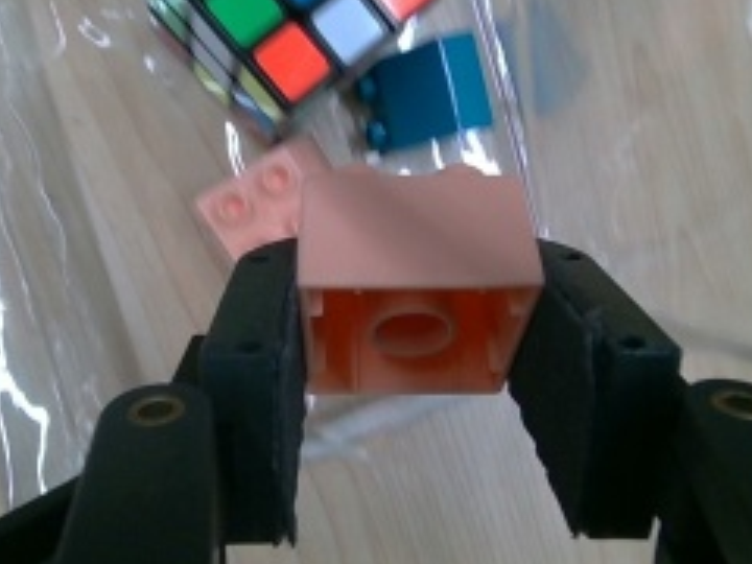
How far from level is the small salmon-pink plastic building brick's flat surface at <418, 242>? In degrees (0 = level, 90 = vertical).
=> 34°
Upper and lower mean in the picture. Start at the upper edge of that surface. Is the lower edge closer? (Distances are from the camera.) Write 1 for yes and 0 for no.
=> 1
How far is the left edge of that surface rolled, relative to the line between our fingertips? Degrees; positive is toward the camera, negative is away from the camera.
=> 0
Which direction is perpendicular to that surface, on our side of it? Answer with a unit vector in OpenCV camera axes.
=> (0.04, -0.47, -0.88)
